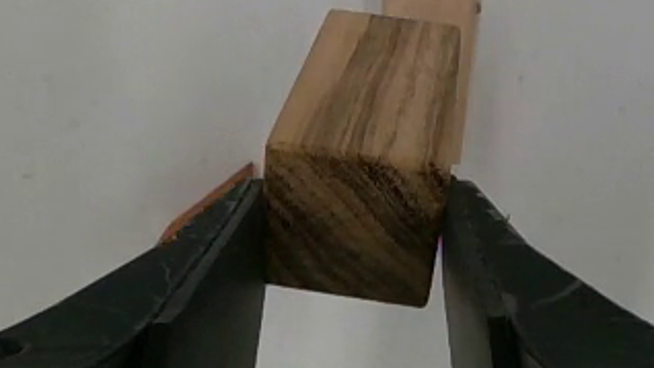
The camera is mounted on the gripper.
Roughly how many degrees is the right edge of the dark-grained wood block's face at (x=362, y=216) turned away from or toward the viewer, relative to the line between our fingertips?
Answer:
7 degrees toward.
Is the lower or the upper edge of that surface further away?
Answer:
Lower.
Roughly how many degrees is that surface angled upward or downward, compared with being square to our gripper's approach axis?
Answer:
23 degrees up.
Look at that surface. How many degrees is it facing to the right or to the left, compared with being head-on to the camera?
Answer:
10 degrees left.
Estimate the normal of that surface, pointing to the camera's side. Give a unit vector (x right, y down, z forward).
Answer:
(-0.18, 0.54, -0.82)
